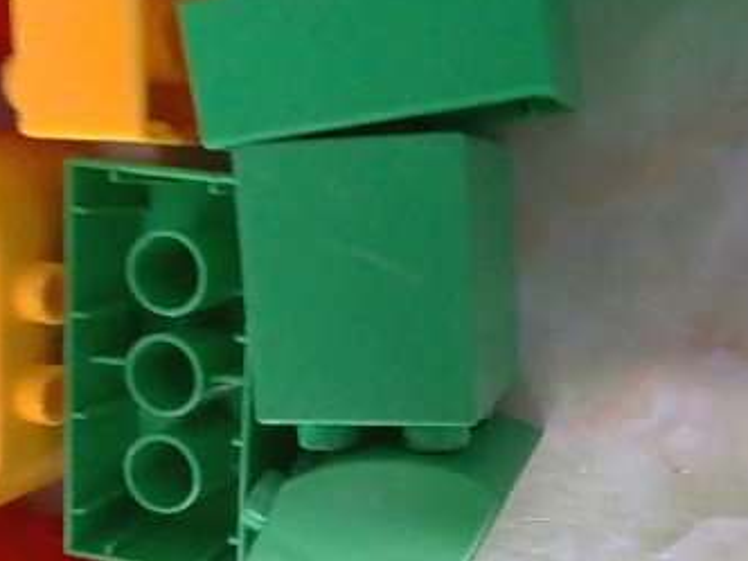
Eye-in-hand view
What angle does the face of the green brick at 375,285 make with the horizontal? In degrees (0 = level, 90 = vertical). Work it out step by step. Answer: Normal (right, down, forward): x=-0.35, y=0.08, z=-0.93
Up: x=-0.34, y=0.10, z=-0.94
Result: 1 degree
